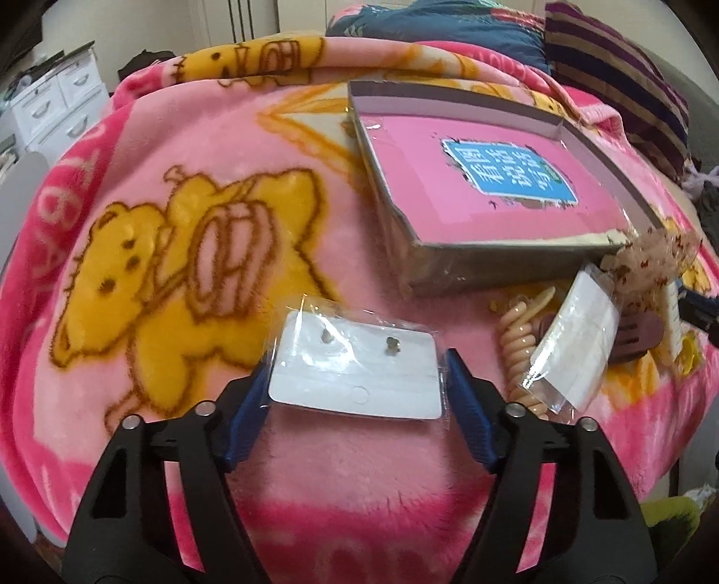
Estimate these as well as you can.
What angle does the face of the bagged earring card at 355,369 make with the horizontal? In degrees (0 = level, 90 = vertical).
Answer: 9°
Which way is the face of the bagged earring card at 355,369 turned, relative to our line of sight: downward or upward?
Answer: up
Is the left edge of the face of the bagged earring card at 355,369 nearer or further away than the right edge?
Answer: nearer
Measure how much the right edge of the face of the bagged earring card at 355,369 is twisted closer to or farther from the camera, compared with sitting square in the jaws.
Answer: farther by 8°
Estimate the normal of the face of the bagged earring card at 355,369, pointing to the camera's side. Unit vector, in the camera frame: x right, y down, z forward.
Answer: [0.16, -0.59, -0.79]
